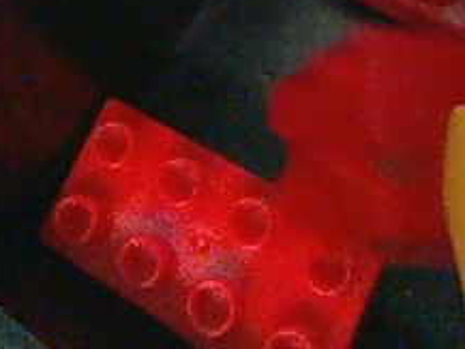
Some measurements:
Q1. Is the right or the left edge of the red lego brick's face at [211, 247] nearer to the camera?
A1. right

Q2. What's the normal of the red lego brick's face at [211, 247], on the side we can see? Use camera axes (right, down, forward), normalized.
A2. x=-0.22, y=-0.23, z=-0.95

